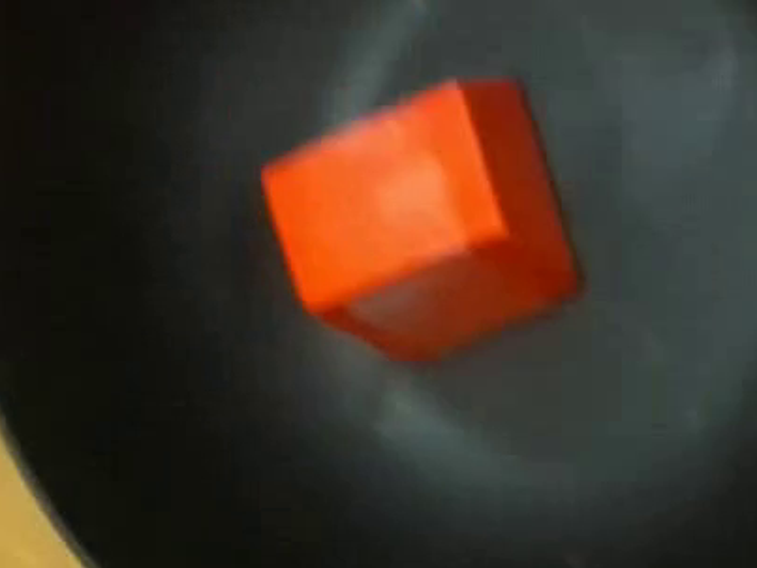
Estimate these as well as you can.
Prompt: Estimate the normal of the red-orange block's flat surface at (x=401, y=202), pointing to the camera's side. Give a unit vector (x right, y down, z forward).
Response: (-0.39, 0.06, -0.92)

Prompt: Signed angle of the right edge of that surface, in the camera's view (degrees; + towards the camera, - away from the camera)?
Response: 22

